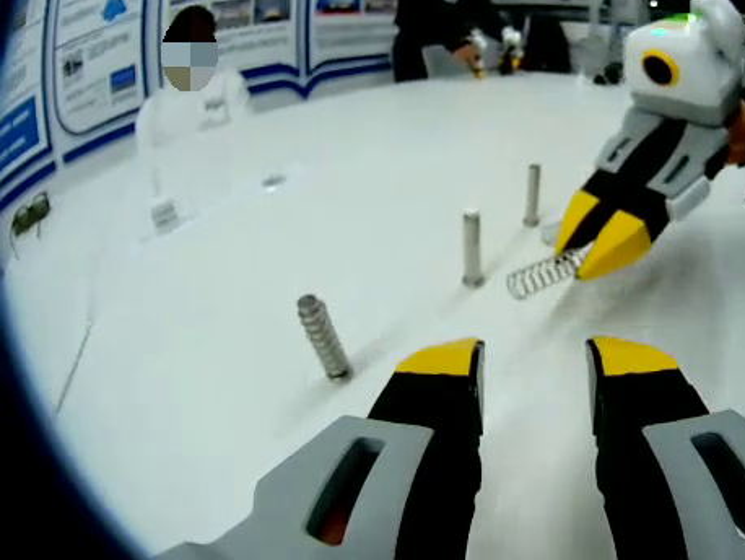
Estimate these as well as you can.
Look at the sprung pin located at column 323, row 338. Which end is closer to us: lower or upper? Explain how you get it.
Ends: lower column 344, row 380; upper column 305, row 294
Axis, upper to lower (right, down, forward): [0.18, 0.79, 0.59]
Result: upper
